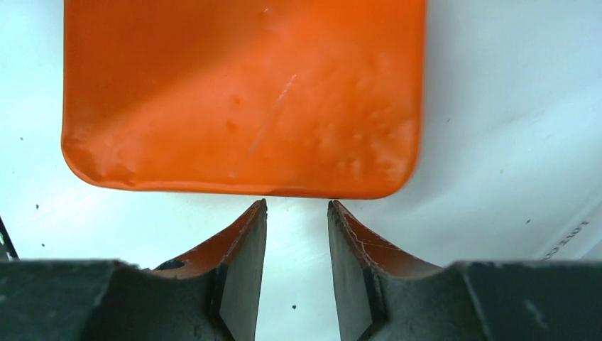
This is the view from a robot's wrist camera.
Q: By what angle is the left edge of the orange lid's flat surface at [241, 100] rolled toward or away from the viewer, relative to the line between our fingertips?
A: Away from the viewer by 4°.
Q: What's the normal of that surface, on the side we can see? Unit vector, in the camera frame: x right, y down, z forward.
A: x=-0.07, y=-0.01, z=-1.00
